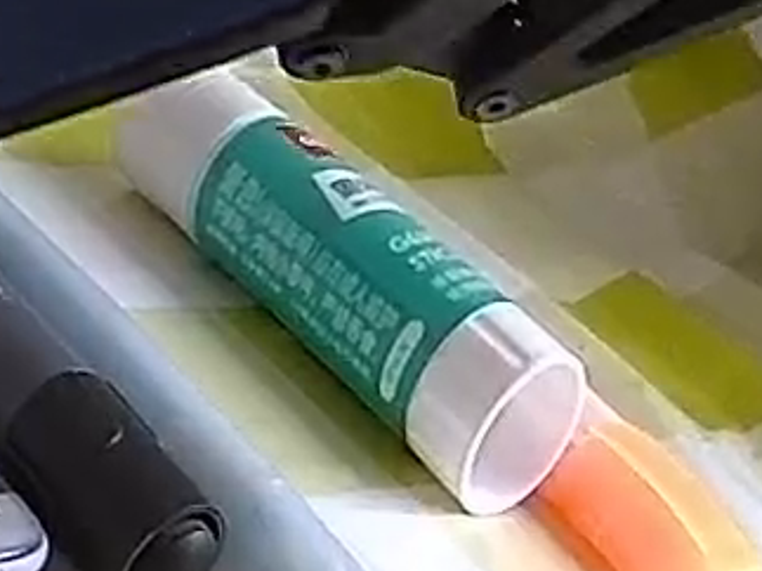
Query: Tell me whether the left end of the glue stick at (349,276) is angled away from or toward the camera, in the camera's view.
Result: away from the camera
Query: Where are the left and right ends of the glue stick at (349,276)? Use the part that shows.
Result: (138,87) and (547,474)
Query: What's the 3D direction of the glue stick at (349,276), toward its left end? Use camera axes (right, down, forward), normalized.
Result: (-0.63, -0.52, 0.58)
